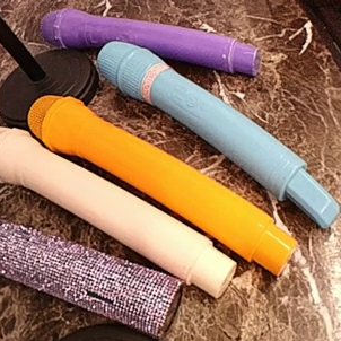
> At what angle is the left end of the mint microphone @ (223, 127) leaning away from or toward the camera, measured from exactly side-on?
away from the camera by 29°
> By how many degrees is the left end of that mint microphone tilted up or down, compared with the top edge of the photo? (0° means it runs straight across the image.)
up by 36°
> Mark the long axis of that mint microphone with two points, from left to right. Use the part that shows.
(101, 51) and (333, 222)
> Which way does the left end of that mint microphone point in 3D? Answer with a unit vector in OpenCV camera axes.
(-0.68, -0.57, 0.47)
